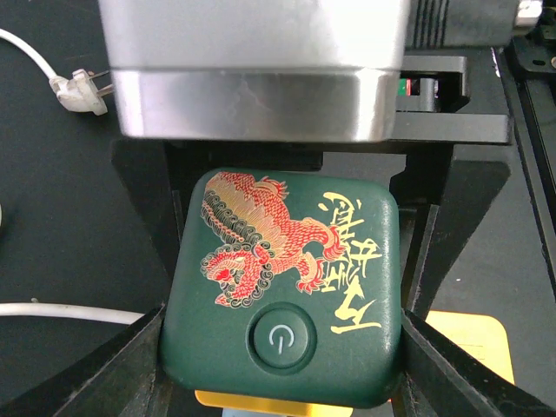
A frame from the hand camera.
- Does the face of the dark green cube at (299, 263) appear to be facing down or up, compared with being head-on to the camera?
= Up.
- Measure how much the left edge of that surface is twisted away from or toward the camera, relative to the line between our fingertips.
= 1 degree toward.
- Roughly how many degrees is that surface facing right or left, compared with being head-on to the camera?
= 4 degrees right.
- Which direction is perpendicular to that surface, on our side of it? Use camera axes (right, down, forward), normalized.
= [0.00, -0.36, -0.93]
